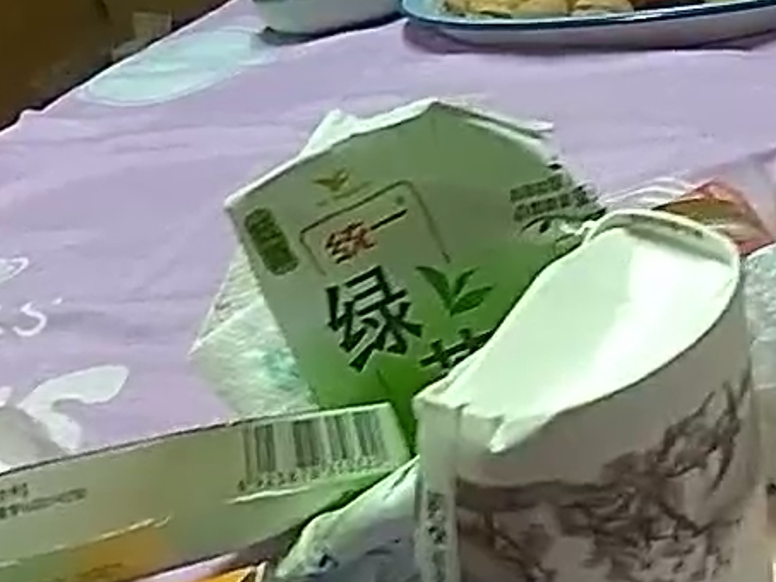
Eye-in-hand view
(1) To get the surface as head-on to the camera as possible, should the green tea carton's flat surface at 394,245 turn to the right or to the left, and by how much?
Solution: turn it to the right by 18 deg
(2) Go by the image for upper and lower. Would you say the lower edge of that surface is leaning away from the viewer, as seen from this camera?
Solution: yes
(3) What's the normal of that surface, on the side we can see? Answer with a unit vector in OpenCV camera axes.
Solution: [-0.30, 0.32, -0.90]
